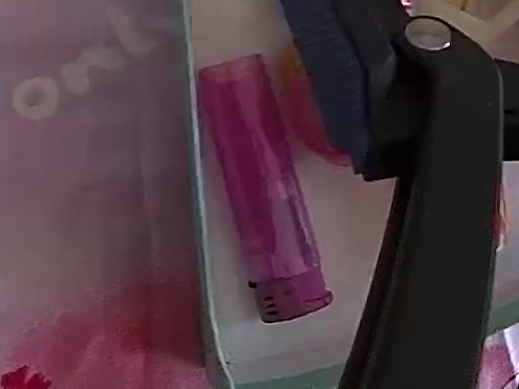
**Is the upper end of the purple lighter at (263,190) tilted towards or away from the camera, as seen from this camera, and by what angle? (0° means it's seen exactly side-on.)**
Towards by 8 degrees.

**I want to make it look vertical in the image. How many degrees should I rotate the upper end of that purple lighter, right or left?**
Turn it right by 14 degrees.

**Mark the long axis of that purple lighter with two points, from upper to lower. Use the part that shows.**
(229,60) and (295,318)

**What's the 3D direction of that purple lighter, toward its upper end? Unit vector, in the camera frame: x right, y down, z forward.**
[-0.25, -0.96, -0.14]

